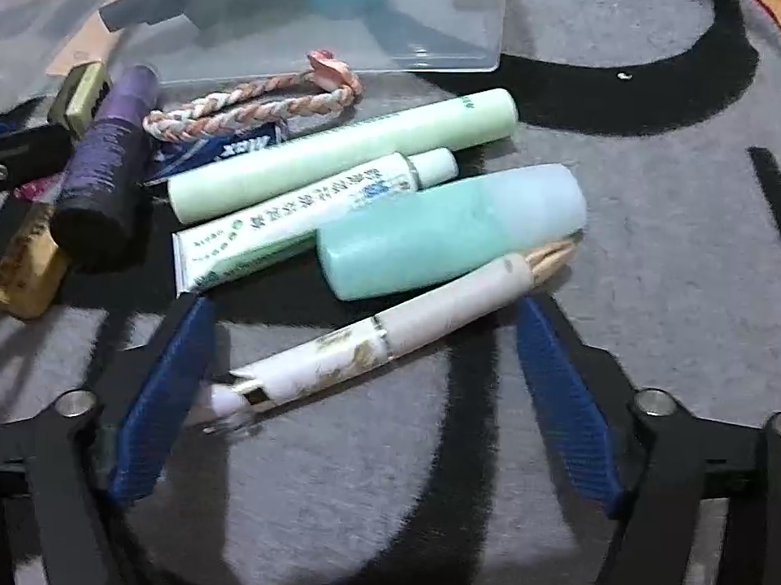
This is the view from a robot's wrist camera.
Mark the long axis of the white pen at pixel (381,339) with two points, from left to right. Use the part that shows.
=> (181,416) and (574,242)
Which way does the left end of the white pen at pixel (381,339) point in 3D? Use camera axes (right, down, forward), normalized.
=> x=-0.90, y=0.40, z=-0.15
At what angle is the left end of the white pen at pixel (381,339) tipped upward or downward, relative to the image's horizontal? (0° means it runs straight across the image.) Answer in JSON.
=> {"direction": "down", "degrees": 24}
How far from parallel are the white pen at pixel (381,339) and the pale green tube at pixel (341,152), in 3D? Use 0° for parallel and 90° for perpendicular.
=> 10°.
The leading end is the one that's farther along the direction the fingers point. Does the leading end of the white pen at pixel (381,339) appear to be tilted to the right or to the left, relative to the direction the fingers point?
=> Right.
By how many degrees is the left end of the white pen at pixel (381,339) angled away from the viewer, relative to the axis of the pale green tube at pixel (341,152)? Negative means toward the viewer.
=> -6
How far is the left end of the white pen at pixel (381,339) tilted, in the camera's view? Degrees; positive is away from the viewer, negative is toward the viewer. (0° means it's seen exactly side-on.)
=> -6
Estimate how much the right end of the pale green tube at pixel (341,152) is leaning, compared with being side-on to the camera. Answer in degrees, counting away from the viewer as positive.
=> 1
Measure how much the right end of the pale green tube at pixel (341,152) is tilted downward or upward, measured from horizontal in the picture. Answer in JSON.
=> {"direction": "up", "degrees": 16}
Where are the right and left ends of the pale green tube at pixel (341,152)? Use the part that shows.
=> (514,103) and (169,202)
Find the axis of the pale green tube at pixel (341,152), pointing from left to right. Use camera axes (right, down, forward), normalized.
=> x=0.96, y=-0.28, z=0.03
